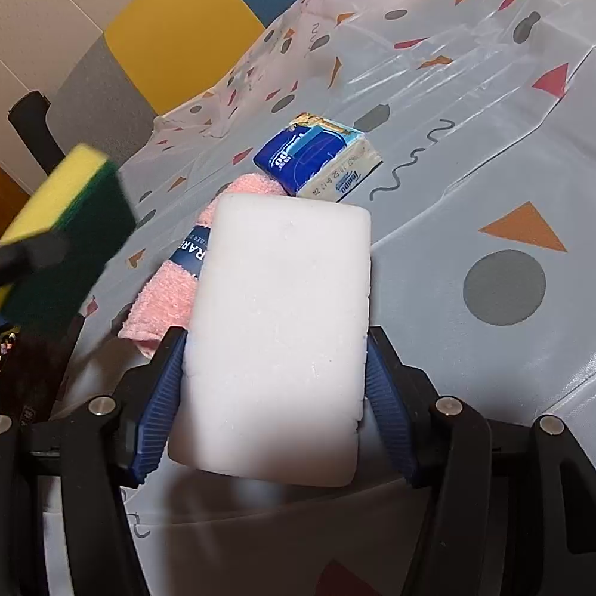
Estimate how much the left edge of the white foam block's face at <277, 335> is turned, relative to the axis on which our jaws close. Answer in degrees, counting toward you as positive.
-3
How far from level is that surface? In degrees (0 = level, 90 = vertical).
38 degrees
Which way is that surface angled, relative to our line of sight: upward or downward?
up
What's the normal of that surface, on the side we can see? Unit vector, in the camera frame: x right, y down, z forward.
[0.01, -0.35, -0.94]
